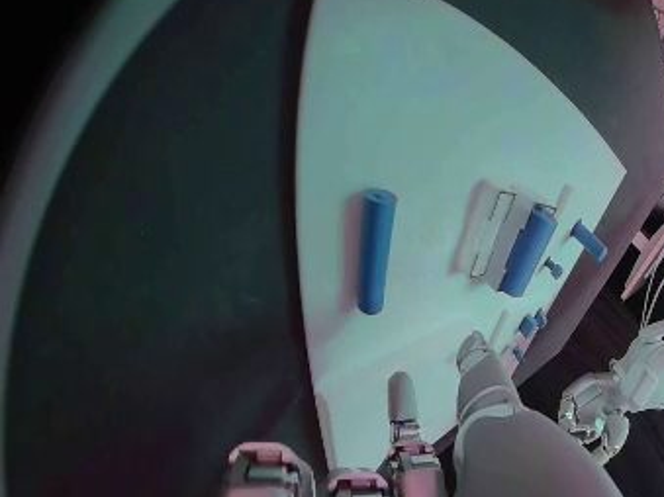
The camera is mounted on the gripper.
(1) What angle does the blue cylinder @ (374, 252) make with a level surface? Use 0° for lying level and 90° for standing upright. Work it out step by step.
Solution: Ends: lower (369, 314); upper (381, 190)
Axis, upper to lower (right, down, forward): x=0.02, y=0.87, z=0.49
Up: x=0.39, y=0.42, z=-0.82
Result: 2 deg
